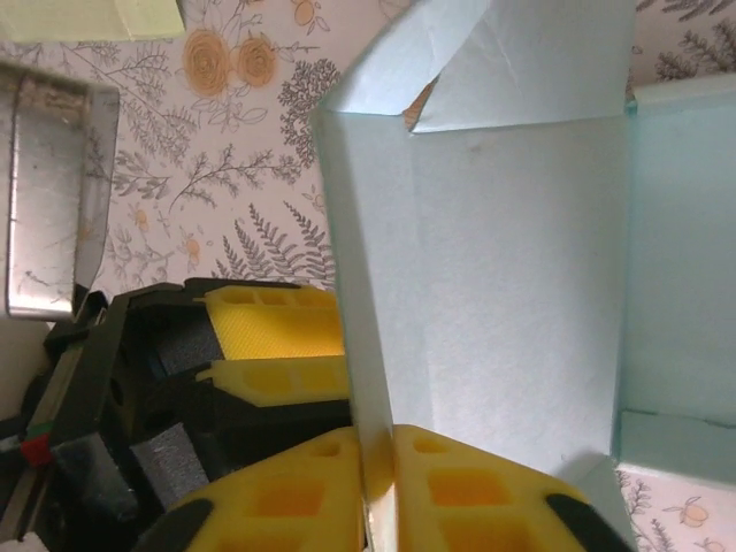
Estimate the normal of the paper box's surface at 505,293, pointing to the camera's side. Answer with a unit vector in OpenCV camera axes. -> (0.65, 0.09, -0.75)
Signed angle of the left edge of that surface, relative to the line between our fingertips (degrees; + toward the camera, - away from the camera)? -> 41
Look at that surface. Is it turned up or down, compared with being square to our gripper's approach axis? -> Up
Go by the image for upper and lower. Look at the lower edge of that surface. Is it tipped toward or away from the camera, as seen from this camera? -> Away from the camera
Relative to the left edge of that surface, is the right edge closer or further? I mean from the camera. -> Further
